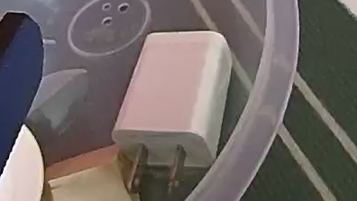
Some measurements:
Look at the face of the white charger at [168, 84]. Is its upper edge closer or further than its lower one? further
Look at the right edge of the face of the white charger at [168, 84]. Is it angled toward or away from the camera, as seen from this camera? toward
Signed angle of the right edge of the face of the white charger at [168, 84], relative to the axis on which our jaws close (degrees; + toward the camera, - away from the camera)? 12
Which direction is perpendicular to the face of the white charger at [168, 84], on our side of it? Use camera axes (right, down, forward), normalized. (-0.23, -0.57, -0.79)
